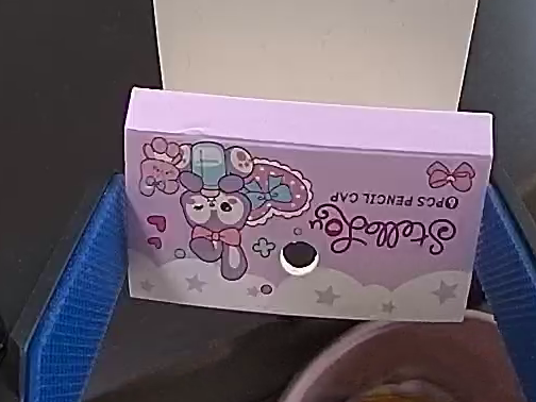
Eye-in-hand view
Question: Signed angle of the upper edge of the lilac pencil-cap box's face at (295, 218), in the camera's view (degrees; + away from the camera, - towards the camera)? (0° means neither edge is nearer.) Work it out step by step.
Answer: Normal (right, down, forward): (-0.08, 0.42, -0.90)
Result: -27

